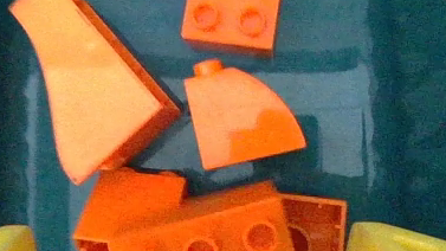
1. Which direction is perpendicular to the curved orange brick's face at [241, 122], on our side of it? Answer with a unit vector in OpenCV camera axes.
[-0.08, -0.08, -0.99]
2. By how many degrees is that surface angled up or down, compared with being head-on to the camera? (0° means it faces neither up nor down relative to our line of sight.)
5 deg up
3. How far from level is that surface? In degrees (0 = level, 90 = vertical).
3 deg
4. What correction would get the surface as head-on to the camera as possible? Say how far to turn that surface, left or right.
turn it 2 deg right
